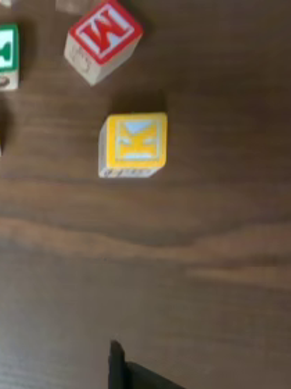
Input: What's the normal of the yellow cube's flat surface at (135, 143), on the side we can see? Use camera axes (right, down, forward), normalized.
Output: [0.21, -0.13, -0.97]
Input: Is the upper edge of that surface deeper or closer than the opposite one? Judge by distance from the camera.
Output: deeper
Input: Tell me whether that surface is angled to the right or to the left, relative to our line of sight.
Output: right
